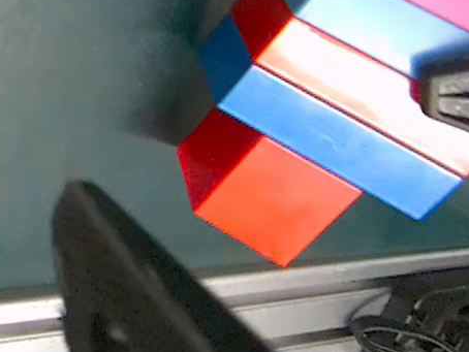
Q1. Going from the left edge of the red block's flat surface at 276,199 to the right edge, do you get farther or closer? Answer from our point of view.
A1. farther

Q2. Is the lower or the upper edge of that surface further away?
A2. the lower edge

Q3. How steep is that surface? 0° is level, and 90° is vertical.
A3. 27°

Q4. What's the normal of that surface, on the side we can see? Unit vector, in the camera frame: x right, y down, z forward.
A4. (0.27, 0.66, -0.70)

